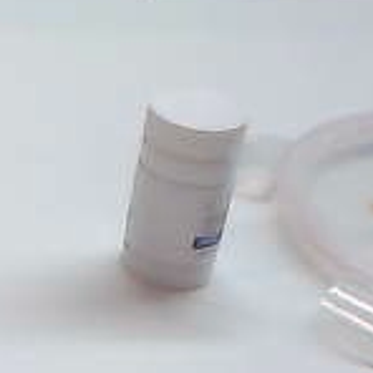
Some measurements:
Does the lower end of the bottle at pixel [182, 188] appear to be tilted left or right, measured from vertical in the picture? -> left
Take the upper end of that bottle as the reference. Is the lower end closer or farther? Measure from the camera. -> farther
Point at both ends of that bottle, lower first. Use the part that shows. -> [163, 285] and [201, 90]
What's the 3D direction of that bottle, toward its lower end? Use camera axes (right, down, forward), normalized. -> x=-0.16, y=0.85, z=0.49
